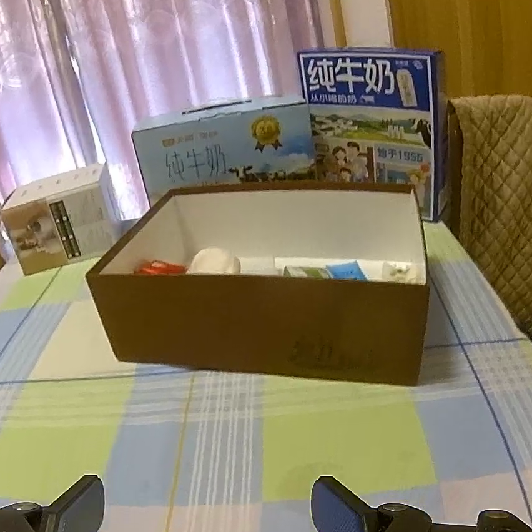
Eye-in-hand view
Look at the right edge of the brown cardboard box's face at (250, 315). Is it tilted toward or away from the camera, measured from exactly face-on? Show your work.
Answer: Normal (right, down, forward): [-0.23, 0.50, -0.83]
Result: toward the camera
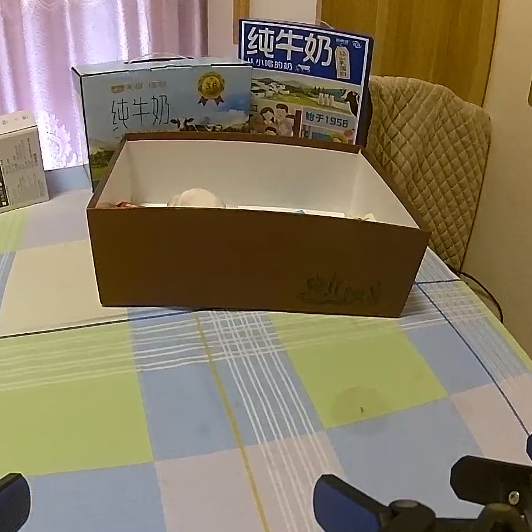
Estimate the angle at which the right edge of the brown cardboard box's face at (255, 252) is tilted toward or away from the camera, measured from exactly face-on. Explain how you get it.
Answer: Normal (right, down, forward): [0.10, 0.58, -0.81]
Result: 5 degrees away from the camera
